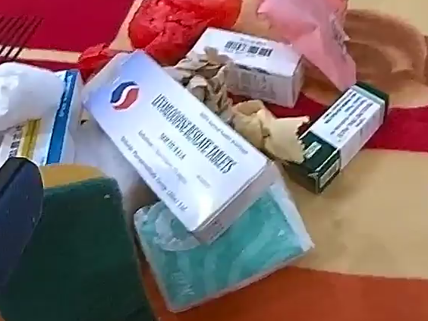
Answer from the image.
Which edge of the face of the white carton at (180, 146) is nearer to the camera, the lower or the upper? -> The lower edge.
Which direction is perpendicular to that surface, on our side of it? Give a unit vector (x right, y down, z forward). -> [-0.35, -0.43, -0.83]
